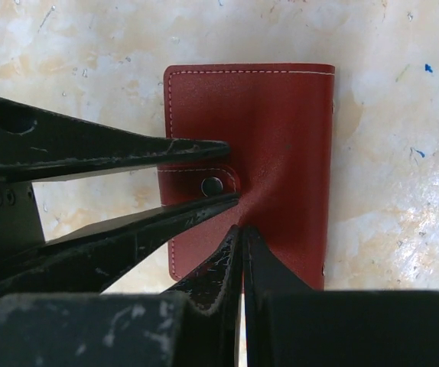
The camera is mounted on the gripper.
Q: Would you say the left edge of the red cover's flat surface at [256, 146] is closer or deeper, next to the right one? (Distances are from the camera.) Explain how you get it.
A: Normal (right, down, forward): x=-0.35, y=0.18, z=-0.92
Result: deeper
